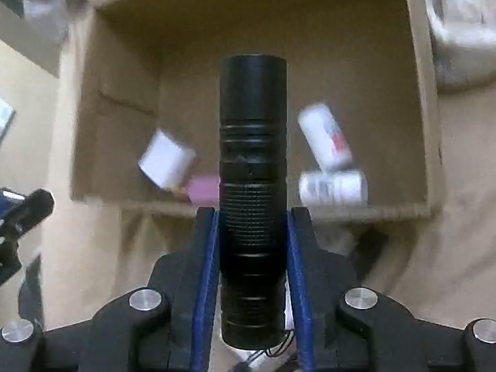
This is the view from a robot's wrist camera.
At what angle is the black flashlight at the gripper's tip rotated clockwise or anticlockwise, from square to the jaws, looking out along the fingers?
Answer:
0°
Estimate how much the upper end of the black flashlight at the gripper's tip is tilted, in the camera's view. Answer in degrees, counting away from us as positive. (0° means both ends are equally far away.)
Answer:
-6
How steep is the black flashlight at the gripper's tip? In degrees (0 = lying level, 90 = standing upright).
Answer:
20°
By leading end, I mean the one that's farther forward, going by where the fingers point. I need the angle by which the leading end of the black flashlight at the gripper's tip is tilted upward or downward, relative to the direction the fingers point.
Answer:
68° up
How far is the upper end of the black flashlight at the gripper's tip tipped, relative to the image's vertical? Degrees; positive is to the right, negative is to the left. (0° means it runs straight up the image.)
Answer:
1
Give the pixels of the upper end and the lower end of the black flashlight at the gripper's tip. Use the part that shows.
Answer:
x=255, y=53 and x=252, y=351
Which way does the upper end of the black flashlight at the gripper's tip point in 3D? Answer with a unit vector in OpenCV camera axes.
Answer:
[0.01, -1.00, -0.04]
